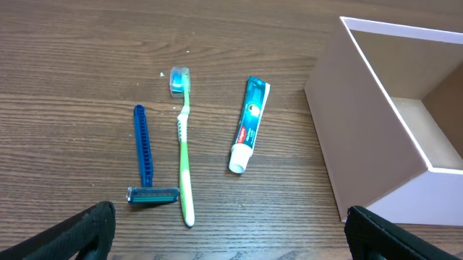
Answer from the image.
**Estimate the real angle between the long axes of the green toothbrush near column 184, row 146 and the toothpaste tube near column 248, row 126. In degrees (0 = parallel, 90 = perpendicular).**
23 deg.

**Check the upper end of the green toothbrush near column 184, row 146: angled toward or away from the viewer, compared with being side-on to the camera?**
Away.

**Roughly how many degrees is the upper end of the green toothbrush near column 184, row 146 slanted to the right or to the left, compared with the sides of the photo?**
Left by 2 deg.

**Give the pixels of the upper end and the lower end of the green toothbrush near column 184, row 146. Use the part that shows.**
column 181, row 67 and column 187, row 227

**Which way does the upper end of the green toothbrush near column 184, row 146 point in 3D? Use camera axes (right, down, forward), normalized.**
x=-0.15, y=-0.80, z=0.58

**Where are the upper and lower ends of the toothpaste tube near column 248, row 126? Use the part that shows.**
column 260, row 78 and column 236, row 173

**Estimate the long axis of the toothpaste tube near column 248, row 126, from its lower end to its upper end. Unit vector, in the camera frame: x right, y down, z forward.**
x=0.23, y=-0.72, z=0.66

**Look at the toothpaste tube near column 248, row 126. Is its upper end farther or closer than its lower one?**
Farther.

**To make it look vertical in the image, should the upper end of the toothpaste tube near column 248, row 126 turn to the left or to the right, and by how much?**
Turn it left by 14 deg.

